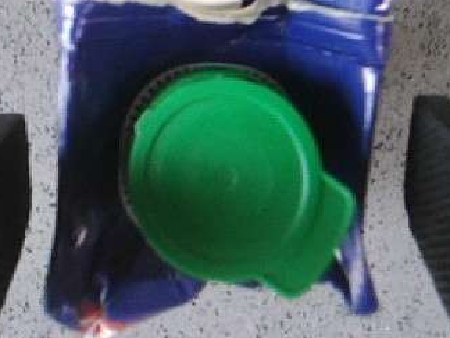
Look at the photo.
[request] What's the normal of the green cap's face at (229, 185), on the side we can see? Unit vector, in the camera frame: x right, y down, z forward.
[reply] (-0.08, 0.06, -0.99)
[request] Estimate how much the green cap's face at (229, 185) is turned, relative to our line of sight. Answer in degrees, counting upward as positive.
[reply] -5
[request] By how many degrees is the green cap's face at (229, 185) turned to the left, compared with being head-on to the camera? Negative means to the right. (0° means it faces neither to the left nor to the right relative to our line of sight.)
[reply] 4
